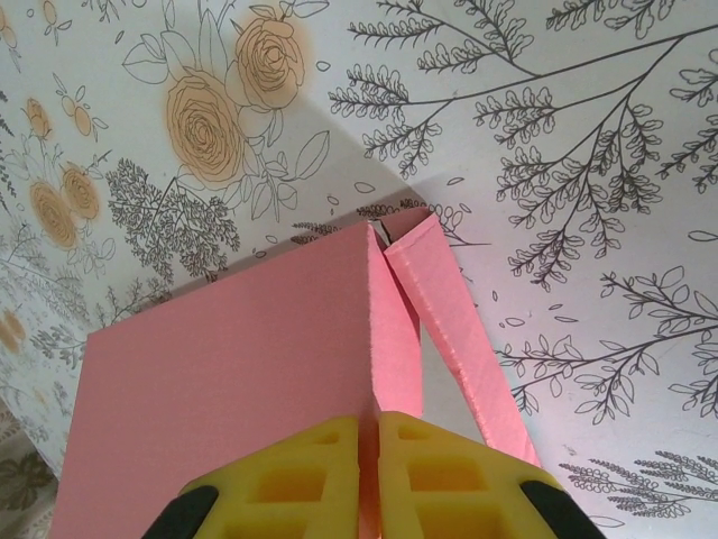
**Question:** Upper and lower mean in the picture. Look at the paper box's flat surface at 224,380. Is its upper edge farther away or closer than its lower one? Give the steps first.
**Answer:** Normal (right, down, forward): x=-0.62, y=-0.33, z=-0.71
Result: Farther away.

